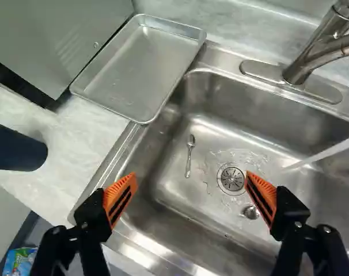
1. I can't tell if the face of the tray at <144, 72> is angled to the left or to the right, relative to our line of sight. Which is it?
to the left
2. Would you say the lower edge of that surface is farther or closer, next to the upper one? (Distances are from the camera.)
closer
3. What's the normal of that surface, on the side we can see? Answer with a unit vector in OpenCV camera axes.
[-0.12, -0.36, -0.92]
